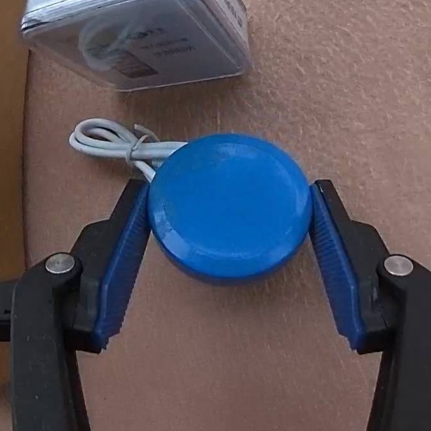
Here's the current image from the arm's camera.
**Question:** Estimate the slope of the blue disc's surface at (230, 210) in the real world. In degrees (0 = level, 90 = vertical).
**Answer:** 27 degrees

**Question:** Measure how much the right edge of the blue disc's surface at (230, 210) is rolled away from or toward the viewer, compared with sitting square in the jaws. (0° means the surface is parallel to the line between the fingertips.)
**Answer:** 2 degrees toward

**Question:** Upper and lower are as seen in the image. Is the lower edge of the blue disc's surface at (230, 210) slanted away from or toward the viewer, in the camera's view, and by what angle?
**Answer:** 21 degrees toward

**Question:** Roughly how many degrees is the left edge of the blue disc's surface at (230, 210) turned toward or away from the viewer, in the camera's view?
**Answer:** 1 degree away

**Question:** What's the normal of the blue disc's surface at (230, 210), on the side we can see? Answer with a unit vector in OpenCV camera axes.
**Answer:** (-0.05, -0.35, -0.94)

